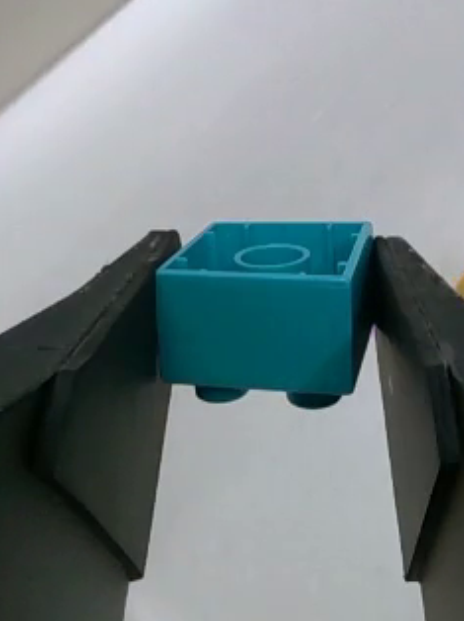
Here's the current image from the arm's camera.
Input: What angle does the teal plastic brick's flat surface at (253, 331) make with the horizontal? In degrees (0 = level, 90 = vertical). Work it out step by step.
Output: Normal (right, down, forward): (-0.28, 0.27, -0.92)
Up: (-0.30, -0.31, -0.90)
Result: 34 deg.
